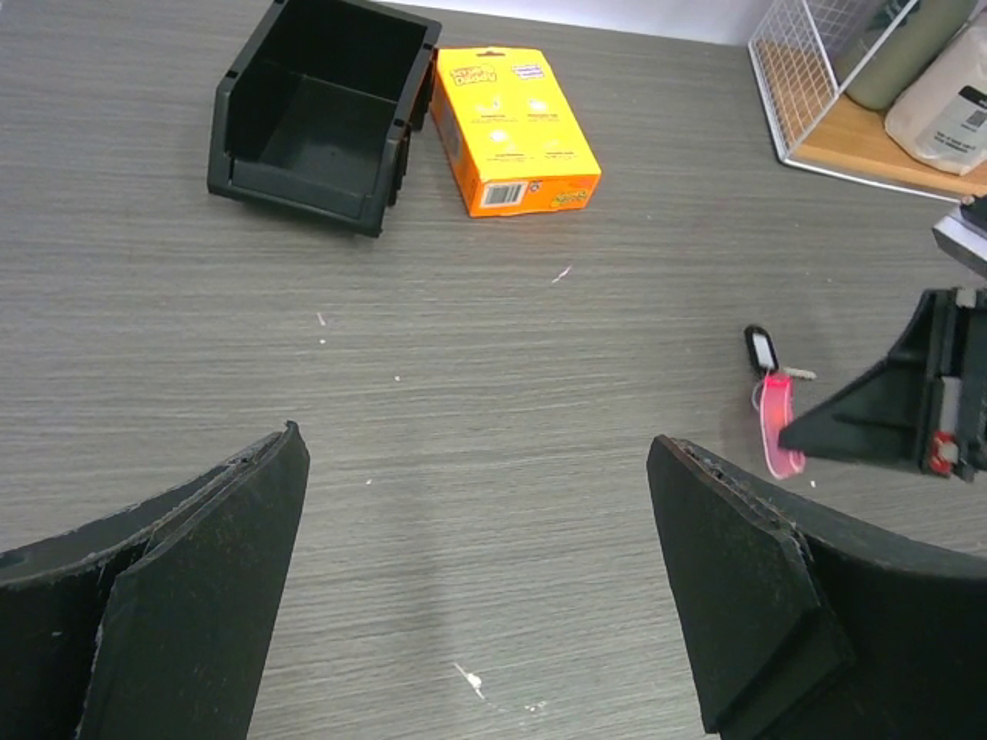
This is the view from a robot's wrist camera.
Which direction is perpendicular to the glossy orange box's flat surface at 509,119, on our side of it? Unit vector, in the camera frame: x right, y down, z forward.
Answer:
[0.21, -0.47, -0.86]
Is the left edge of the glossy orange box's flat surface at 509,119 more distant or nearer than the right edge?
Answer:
nearer
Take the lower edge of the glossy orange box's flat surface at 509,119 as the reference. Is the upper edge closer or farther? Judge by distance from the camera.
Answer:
farther
